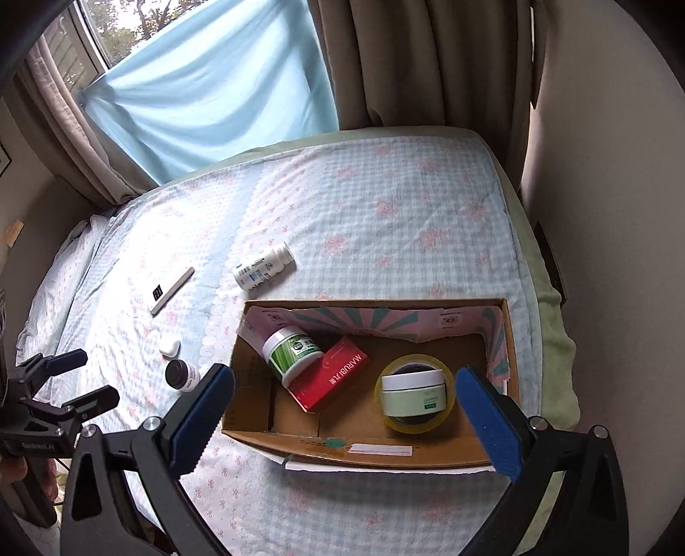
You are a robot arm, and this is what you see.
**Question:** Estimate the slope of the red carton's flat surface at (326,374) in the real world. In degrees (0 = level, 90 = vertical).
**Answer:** 2 degrees

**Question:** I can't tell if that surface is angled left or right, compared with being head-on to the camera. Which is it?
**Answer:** left

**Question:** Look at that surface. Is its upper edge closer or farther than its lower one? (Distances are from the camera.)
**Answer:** farther

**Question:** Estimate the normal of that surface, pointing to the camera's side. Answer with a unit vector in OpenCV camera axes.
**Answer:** x=-0.20, y=-0.50, z=-0.84

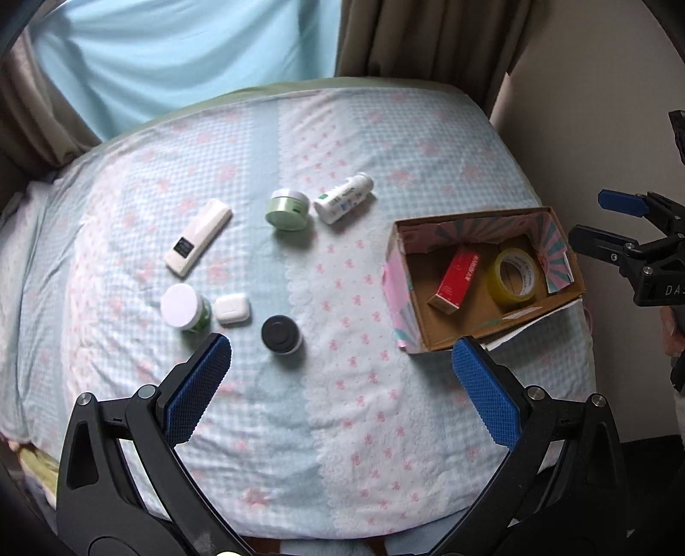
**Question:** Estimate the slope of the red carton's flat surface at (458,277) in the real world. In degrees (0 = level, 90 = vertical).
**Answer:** 2 degrees

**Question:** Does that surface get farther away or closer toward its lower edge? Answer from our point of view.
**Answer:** closer

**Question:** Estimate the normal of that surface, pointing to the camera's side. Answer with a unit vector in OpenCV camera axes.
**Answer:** x=0.04, y=-0.34, z=-0.94

